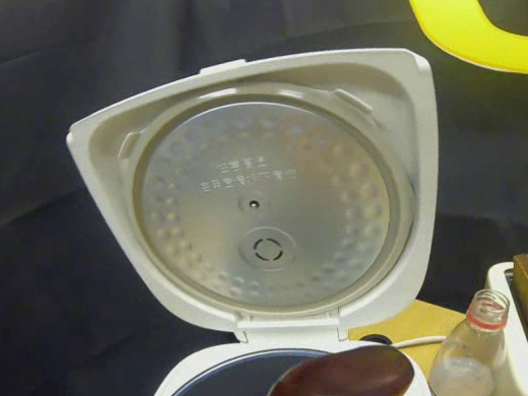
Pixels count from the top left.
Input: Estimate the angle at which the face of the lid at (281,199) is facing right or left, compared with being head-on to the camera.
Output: 12 degrees left
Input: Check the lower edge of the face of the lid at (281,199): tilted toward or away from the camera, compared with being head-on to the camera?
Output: Away from the camera
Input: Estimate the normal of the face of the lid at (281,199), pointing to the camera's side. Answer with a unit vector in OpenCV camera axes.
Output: [-0.23, 0.39, -0.89]
